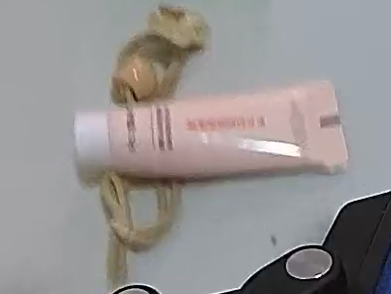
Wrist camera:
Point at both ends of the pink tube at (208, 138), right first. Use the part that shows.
(343, 122) and (75, 149)
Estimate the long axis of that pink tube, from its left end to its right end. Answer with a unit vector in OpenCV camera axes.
x=0.99, y=-0.12, z=0.05
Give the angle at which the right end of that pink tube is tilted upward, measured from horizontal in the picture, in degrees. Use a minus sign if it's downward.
6
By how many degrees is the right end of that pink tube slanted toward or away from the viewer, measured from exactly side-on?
away from the viewer by 4°
